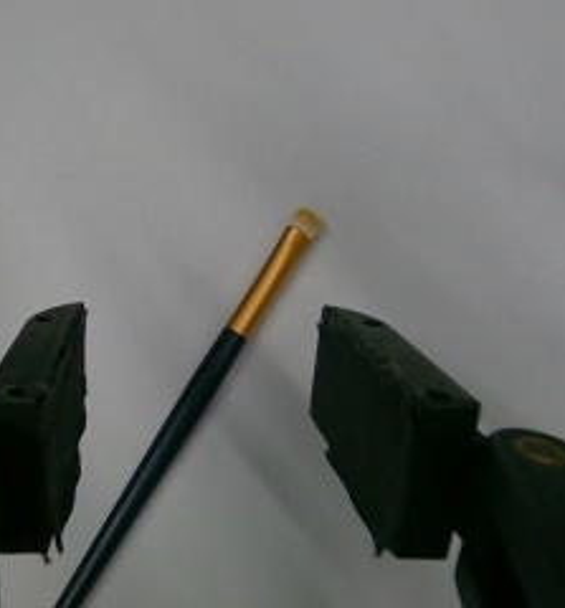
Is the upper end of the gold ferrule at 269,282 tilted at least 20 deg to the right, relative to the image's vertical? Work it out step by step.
Ends: upper 301,230; lower 237,333
Result: Yep
